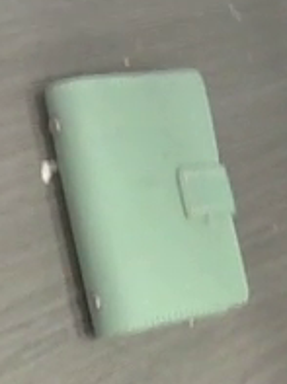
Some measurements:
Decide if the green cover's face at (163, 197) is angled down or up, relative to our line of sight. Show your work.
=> Normal (right, down, forward): (0.54, -0.21, -0.82)
Result: up
